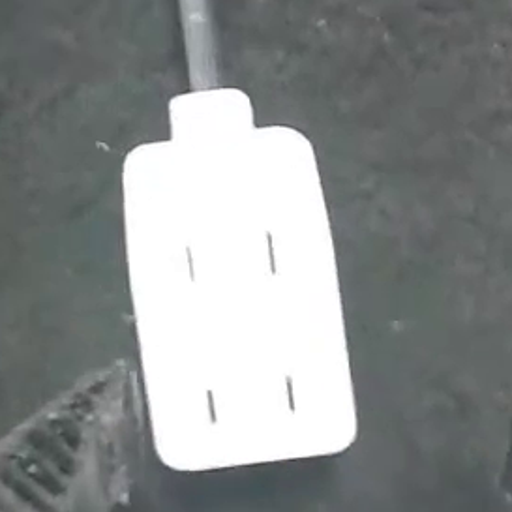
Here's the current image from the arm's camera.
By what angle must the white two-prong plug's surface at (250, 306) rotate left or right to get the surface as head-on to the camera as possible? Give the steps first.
Normal (right, down, forward): (0.03, -0.07, -1.00)
Result: turn it 2° left
